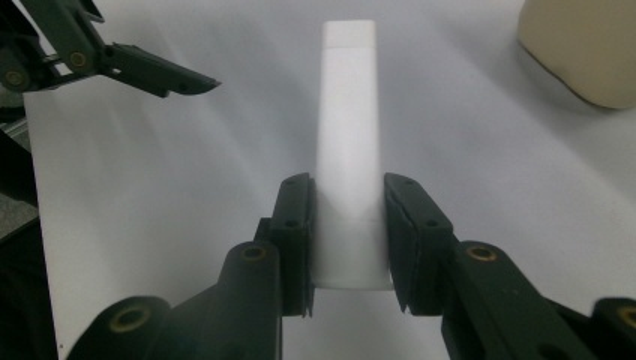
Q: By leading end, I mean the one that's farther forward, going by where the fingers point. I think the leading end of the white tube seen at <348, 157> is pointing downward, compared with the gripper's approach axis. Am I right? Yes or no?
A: no
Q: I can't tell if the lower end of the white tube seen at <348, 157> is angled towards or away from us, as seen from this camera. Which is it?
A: towards
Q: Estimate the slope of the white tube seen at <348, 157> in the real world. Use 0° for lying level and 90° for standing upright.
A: 9°
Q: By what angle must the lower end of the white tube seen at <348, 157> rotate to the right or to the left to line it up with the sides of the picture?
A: 0°
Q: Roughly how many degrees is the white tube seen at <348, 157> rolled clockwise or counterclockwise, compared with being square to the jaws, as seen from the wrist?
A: CW by 1°
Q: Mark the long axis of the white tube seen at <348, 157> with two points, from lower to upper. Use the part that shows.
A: <348, 288> and <348, 21>
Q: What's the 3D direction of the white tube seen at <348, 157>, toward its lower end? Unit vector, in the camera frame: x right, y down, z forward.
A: (-0.02, 0.98, -0.22)
